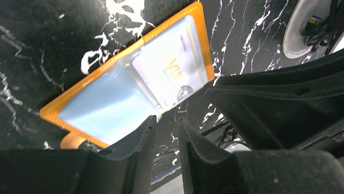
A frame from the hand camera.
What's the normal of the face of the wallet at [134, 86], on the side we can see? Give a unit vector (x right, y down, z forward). (0.51, 0.61, -0.61)
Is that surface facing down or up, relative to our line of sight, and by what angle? 38 degrees down.
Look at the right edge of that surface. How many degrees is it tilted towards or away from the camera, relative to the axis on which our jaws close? 30 degrees away from the camera.
